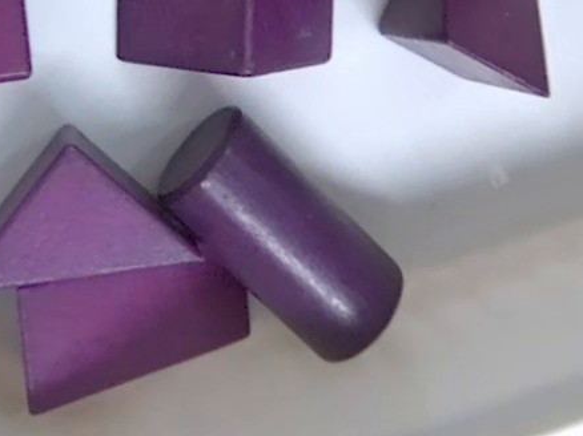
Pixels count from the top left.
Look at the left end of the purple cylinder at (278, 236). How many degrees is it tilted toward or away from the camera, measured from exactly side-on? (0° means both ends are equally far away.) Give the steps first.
Ends: left (182, 144); right (380, 334)
Axis, right to left (right, down, forward): (-0.70, -0.63, -0.34)
Result: 20° toward the camera

